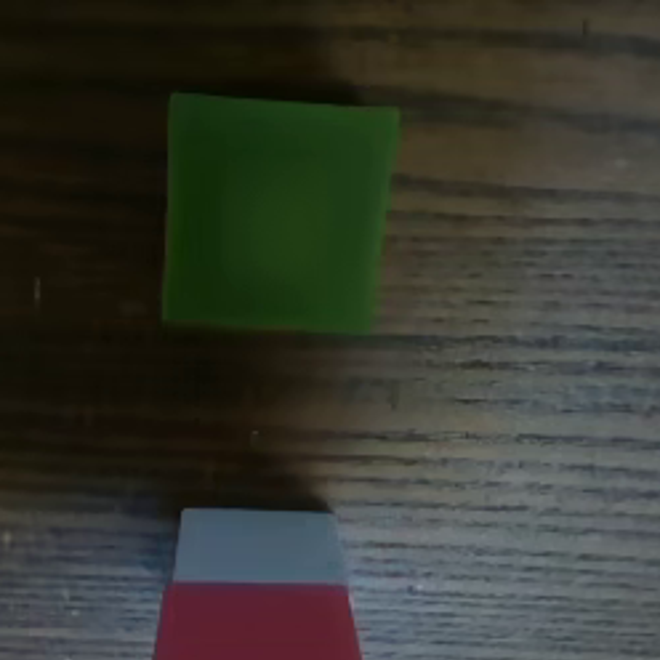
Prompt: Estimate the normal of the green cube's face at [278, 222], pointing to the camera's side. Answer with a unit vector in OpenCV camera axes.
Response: (0.09, 0.21, -0.97)

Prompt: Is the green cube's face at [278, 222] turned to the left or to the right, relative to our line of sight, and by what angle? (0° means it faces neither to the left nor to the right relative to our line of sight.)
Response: To the right by 2°.

